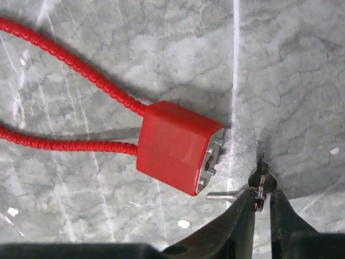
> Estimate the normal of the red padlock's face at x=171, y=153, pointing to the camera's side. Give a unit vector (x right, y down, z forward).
x=-0.53, y=0.24, z=-0.81
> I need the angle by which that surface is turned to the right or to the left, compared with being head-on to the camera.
34 degrees left
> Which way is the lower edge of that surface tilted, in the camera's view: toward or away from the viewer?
away
